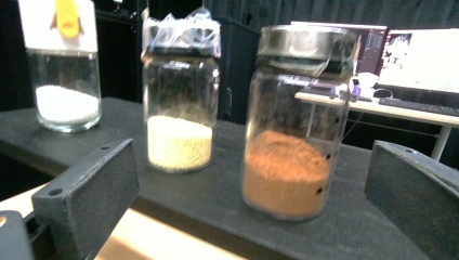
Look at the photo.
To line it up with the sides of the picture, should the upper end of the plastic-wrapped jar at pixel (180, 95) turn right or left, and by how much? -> Turn it left by 2°.
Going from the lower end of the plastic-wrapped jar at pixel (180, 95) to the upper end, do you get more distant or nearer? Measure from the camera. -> Nearer.
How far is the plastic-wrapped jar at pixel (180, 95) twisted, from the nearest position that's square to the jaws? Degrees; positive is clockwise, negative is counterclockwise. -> 5
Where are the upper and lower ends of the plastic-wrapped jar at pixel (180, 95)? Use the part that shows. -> (182, 12) and (177, 171)
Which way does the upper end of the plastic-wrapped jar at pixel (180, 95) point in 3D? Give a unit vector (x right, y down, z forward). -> (0.09, -0.95, -0.29)
